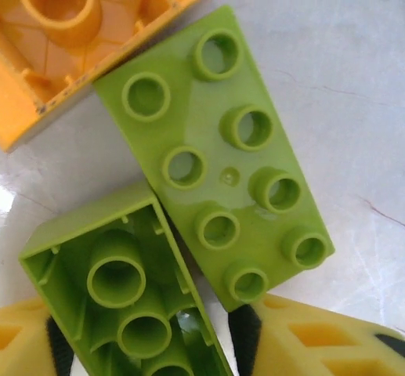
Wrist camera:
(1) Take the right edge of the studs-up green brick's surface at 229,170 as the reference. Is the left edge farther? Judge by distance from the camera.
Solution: No.
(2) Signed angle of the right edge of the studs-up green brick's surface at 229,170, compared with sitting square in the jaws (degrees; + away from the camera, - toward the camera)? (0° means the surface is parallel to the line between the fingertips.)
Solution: 5
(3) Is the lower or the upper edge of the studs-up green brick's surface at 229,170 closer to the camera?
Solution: The upper edge.
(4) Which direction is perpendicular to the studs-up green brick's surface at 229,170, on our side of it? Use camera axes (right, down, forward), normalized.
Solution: [0.26, 0.24, -0.94]
